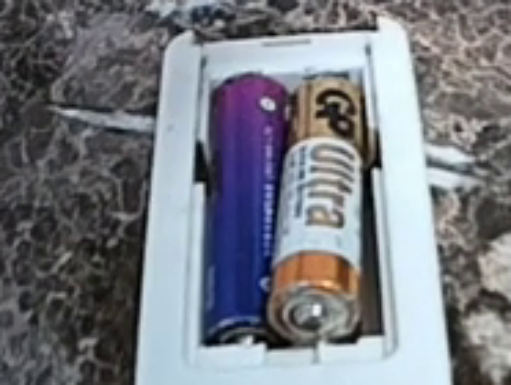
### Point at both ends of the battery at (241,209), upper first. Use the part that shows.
(252,74) and (231,344)

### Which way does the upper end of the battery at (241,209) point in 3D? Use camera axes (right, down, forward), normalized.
x=0.05, y=-0.74, z=0.67

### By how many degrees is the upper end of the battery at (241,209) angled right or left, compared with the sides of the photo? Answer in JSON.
{"direction": "right", "degrees": 4}

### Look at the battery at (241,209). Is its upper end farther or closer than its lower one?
Farther

